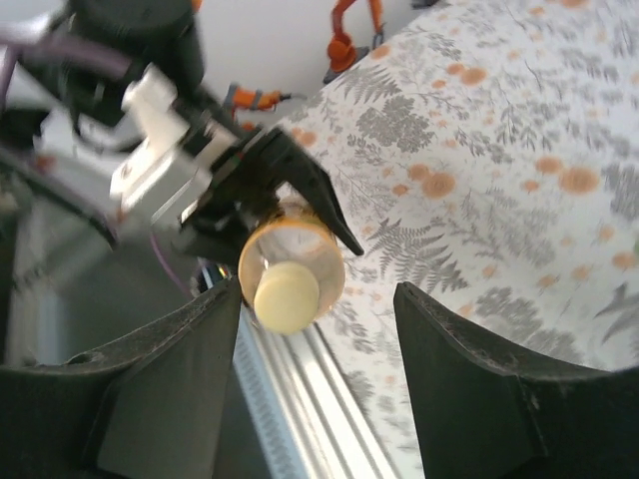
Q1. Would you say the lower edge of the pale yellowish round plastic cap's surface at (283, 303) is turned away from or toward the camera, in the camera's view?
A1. Away.

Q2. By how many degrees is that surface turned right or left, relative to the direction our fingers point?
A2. 4 deg right.

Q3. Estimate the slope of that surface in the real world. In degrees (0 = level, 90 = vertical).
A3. 48 deg.

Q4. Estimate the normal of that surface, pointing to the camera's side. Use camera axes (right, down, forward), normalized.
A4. x=0.05, y=0.16, z=-0.99

